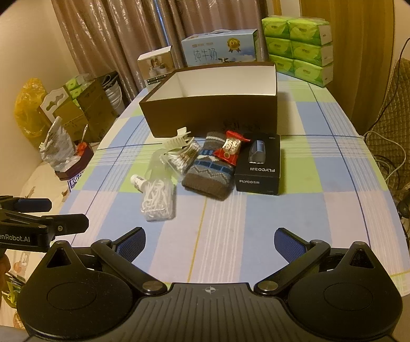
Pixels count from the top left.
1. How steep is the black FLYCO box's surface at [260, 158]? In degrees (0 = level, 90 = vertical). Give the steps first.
Normal (right, down, forward): [-0.21, -0.69, -0.69]
Up: [-0.21, -0.67, -0.71]
Result: 1°
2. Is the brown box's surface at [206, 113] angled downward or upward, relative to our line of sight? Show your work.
Normal (right, down, forward): [-0.28, 0.74, -0.61]
Result: down
